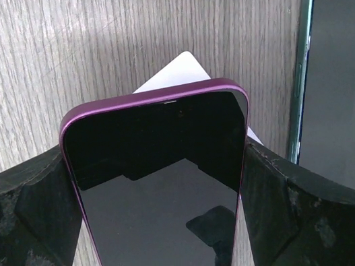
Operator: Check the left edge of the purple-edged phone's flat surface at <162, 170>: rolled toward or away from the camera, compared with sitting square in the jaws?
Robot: Toward.
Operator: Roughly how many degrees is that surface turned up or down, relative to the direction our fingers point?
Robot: 21 deg up.
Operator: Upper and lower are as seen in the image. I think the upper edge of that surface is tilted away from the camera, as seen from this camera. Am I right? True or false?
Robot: False.
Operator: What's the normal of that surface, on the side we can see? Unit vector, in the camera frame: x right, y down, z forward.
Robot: [0.18, 0.56, -0.81]
